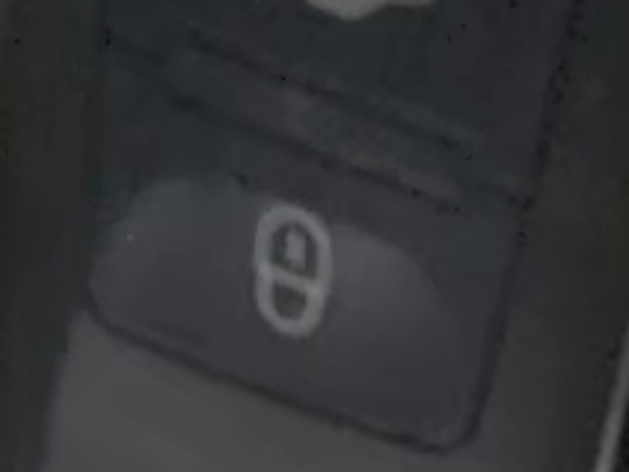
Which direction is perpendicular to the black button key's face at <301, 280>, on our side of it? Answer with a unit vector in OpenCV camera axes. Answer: (-0.32, 0.03, -0.95)
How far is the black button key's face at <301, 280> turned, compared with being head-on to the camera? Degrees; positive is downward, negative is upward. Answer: 3
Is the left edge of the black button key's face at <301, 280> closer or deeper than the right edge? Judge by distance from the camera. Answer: Deeper.
